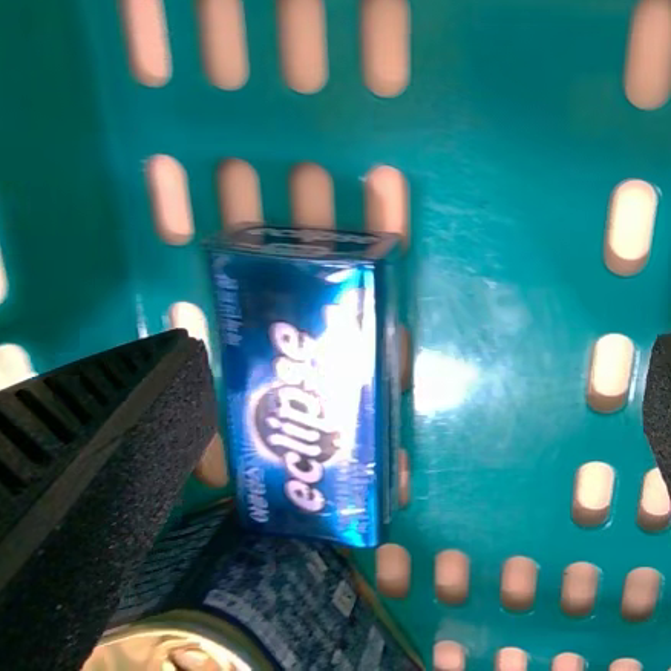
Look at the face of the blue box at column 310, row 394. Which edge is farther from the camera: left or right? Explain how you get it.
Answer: Normal (right, down, forward): [-0.30, 0.41, -0.86]
Result: The left edge.
